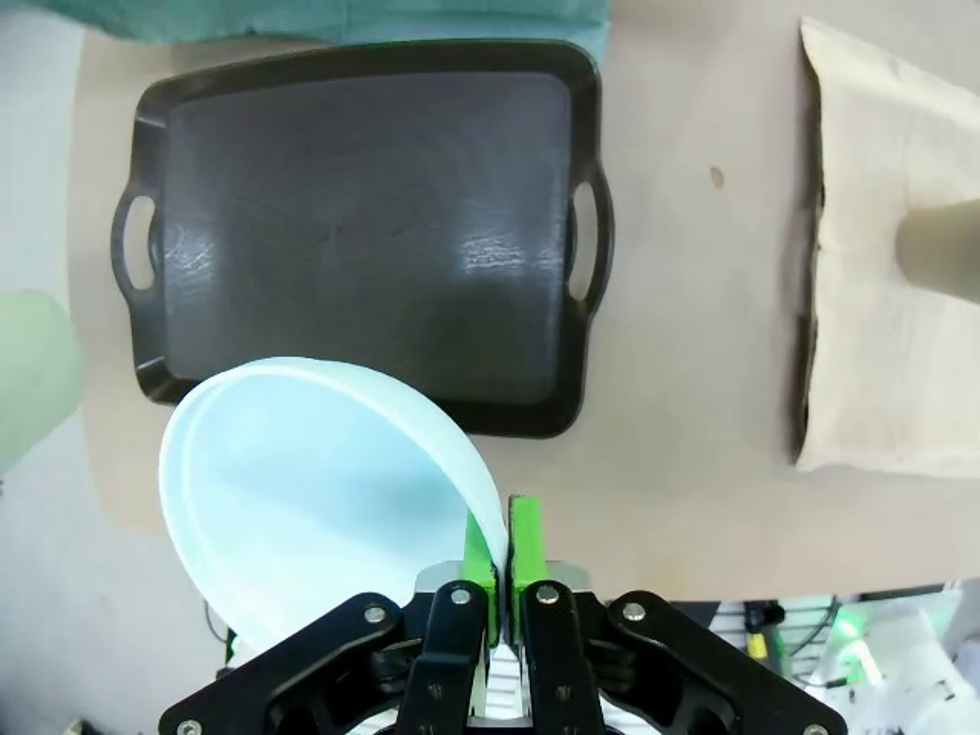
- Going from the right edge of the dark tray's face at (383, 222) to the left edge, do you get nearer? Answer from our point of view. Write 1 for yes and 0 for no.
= 0
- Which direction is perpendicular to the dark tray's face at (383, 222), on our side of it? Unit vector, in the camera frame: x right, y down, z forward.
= x=-0.12, y=0.21, z=-0.97
